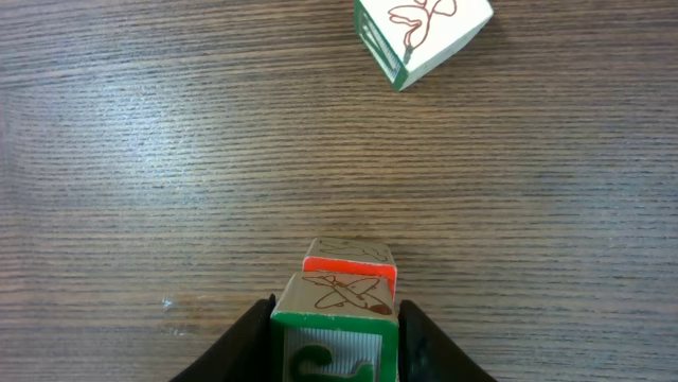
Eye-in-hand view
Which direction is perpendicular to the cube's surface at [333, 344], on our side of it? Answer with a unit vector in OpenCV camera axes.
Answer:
(0.01, 0.12, -0.99)
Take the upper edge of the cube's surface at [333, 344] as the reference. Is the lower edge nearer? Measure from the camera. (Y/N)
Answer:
N
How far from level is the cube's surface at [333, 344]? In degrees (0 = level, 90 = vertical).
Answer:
4°
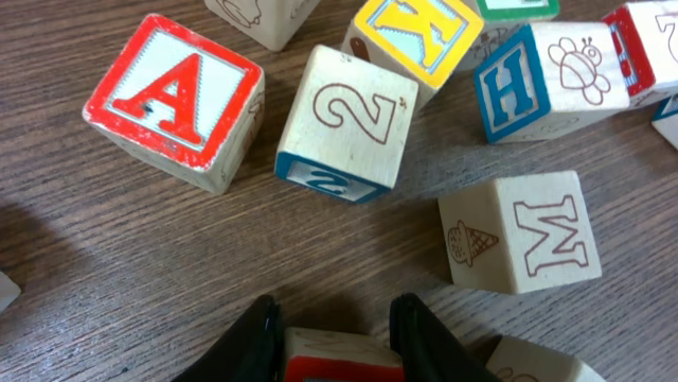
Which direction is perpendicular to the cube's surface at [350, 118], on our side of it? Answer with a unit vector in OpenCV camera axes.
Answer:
(0.22, -0.16, -0.96)
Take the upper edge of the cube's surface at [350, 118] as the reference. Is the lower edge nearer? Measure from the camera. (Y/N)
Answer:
Y
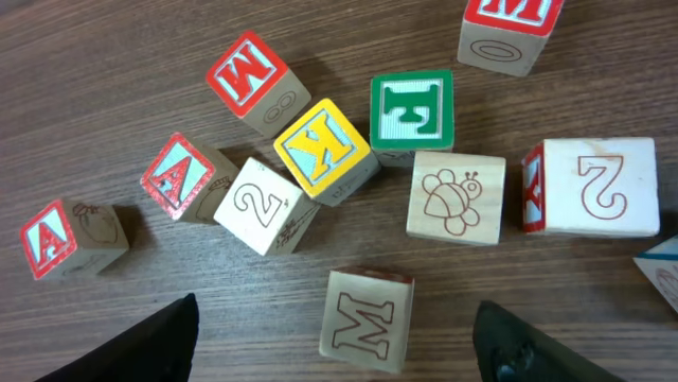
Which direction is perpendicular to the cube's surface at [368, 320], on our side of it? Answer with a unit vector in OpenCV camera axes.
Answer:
(-0.25, -0.16, -0.96)
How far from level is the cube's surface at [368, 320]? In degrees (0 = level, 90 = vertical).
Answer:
1°
